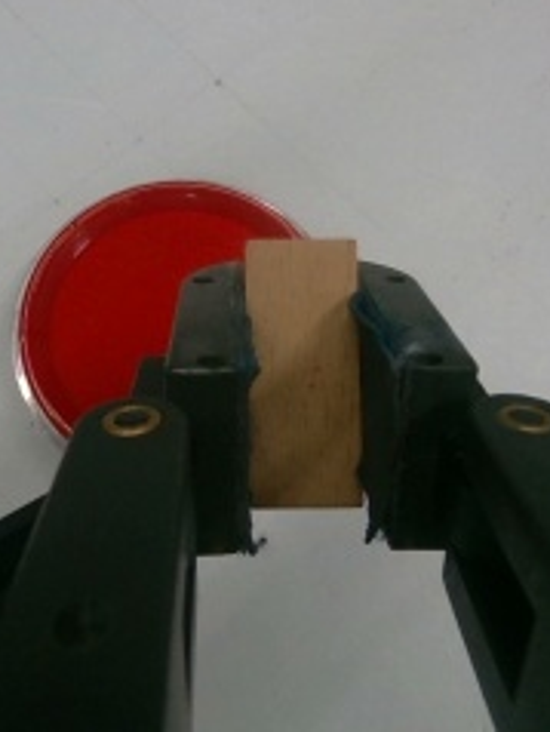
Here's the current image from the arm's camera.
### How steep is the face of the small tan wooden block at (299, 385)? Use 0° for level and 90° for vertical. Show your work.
Normal (right, down, forward): [0.03, -0.01, -1.00]
Up: [0.07, -0.28, -0.96]
Result: 16 degrees.

